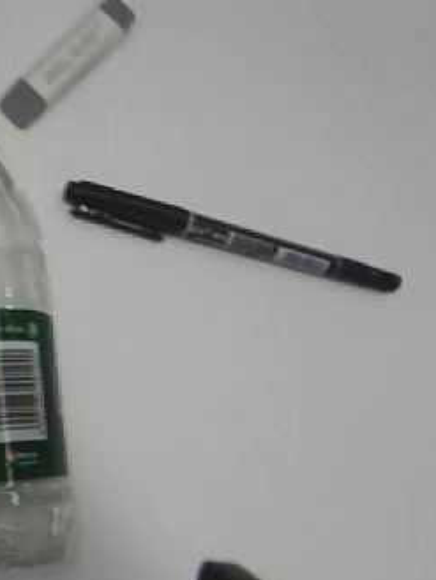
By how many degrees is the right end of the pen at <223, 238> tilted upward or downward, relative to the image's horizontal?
downward by 14 deg
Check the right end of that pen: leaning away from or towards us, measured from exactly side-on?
away from us
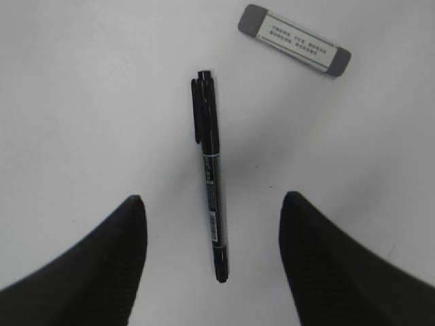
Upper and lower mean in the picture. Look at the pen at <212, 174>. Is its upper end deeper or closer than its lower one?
closer
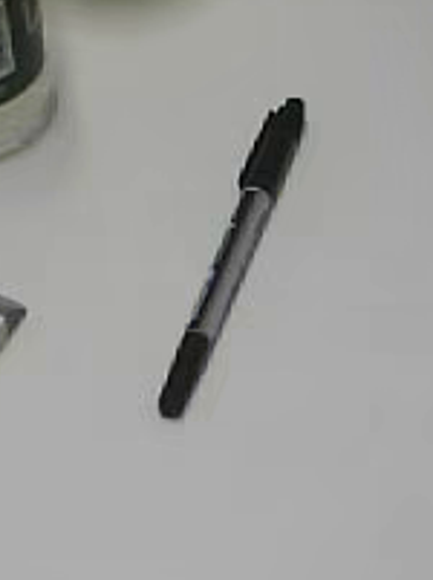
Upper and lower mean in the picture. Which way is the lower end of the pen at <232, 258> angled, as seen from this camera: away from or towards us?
towards us
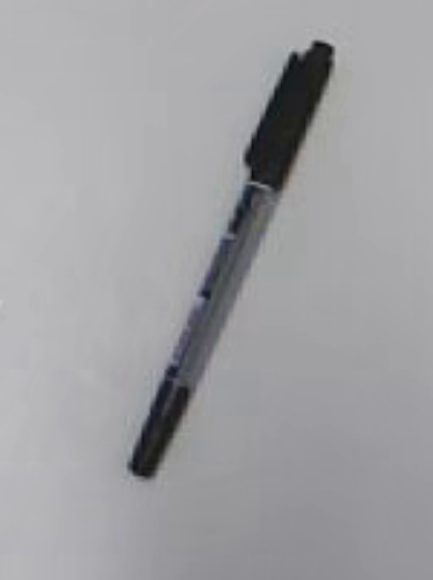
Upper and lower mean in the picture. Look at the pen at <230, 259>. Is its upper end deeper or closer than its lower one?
deeper
